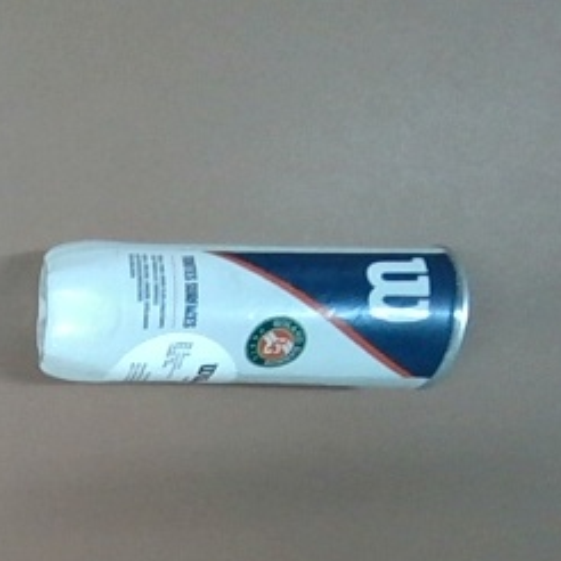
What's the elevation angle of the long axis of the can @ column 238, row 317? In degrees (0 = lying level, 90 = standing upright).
1°

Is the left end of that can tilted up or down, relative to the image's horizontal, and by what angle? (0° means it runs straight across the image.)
up by 1°

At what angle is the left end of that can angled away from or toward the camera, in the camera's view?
toward the camera by 16°

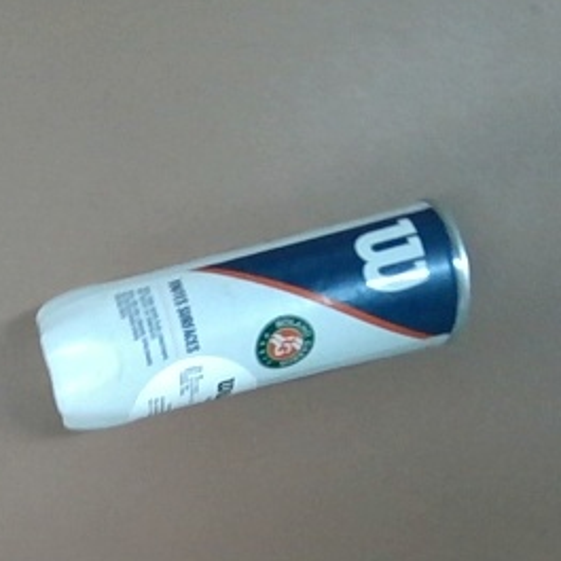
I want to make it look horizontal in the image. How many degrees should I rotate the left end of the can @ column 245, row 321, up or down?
turn it up by 17°

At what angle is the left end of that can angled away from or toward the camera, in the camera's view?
toward the camera by 12°

